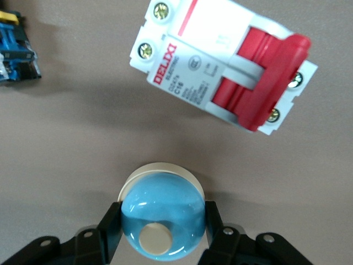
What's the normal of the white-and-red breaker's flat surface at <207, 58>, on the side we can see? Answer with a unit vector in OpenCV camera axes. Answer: (-0.18, 0.24, -0.95)
